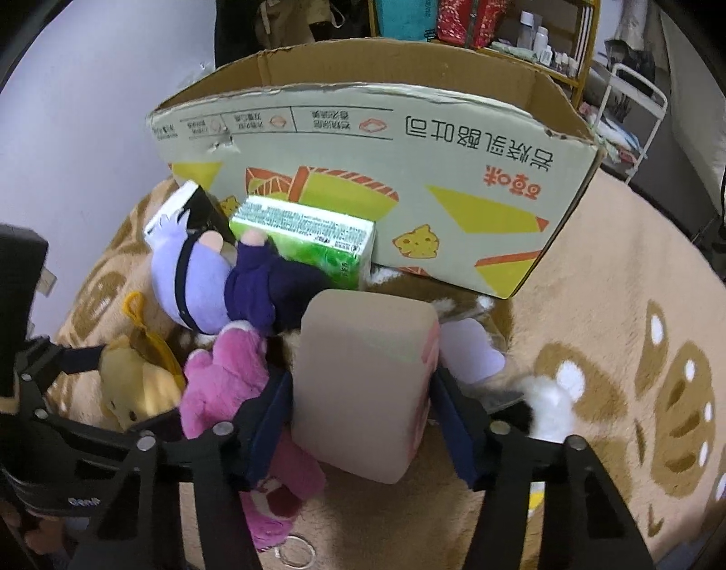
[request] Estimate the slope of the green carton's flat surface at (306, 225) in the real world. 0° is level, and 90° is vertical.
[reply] 7 degrees
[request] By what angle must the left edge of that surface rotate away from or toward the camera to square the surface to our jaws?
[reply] turn it 2 degrees away from the camera
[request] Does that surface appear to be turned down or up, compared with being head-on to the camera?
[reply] up
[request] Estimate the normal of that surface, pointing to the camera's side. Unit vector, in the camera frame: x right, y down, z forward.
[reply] x=0.04, y=-0.47, z=-0.88
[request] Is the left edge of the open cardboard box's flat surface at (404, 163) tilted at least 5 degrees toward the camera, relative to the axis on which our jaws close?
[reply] no
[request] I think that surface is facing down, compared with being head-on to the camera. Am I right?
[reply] yes
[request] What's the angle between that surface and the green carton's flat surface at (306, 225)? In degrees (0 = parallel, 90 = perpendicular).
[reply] 89 degrees
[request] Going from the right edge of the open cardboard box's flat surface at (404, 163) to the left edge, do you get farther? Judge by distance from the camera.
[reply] yes
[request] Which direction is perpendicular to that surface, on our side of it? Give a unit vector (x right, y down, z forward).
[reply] x=-0.32, y=0.82, z=-0.47
